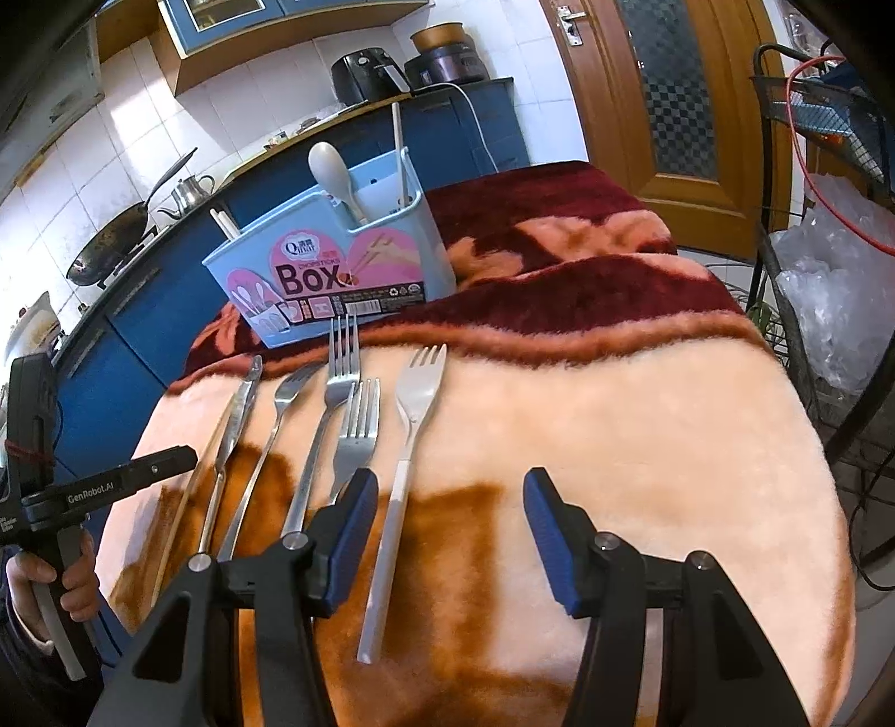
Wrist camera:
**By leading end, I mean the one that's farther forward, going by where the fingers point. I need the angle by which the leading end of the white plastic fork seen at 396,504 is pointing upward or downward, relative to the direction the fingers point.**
Up by 34°

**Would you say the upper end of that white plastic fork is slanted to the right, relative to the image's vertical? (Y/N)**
Y

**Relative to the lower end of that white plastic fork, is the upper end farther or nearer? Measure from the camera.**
Farther

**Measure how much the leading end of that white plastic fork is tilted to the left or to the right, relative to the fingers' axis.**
Right by 7°

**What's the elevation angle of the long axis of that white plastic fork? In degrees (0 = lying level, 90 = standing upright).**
1°

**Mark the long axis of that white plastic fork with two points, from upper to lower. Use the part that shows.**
428,342 and 369,664

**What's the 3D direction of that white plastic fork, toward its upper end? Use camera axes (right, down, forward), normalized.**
x=0.10, y=-0.70, z=0.71

